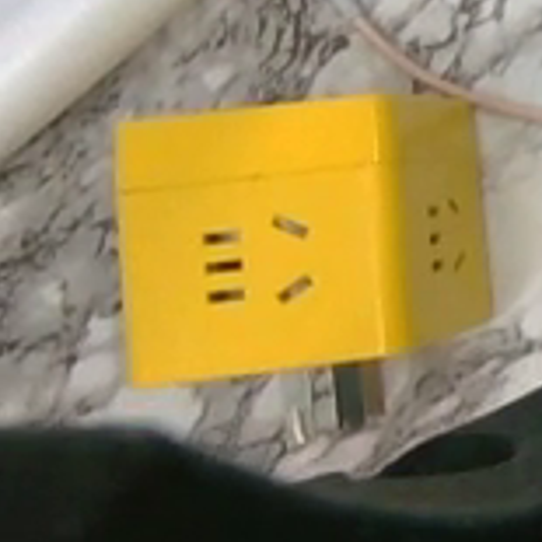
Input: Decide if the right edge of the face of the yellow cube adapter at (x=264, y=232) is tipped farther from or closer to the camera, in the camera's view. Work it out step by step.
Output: Normal (right, down, forward): (-0.43, 0.08, -0.90)
Result: closer to the camera
